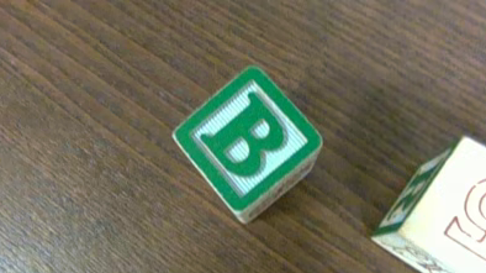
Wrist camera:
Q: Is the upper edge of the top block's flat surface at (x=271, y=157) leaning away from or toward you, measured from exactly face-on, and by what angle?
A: away by 13°
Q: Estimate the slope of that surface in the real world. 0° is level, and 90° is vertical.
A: 1°
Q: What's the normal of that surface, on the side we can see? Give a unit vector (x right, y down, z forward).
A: (-0.06, -0.28, -0.96)
